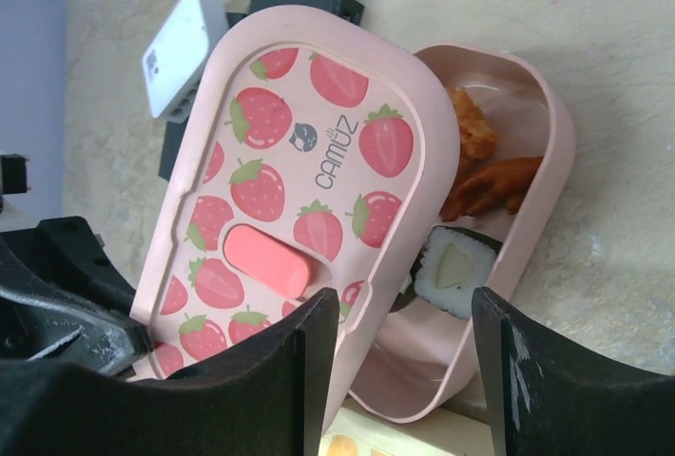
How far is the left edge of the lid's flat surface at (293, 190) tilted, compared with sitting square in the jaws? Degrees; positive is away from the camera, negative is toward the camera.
12

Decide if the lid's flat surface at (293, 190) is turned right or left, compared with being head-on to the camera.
Left.

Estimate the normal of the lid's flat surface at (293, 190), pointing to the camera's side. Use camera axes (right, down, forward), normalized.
(-0.37, 0.20, -0.91)

